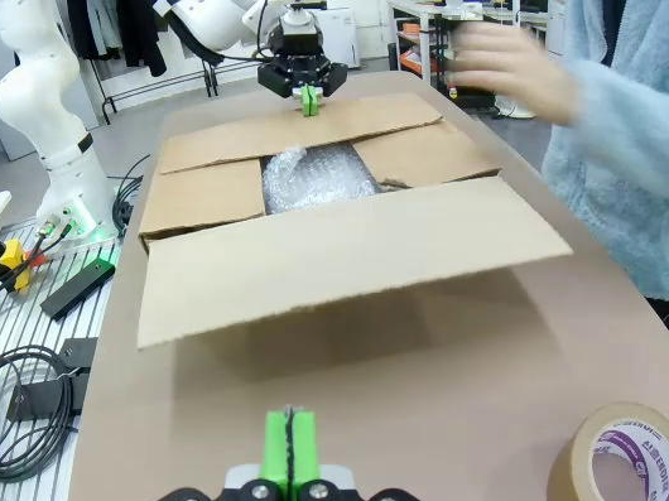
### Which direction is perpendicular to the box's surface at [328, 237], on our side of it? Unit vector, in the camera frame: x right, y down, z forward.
(-0.08, -0.78, -0.62)

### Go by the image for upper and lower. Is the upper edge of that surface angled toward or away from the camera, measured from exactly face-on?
away

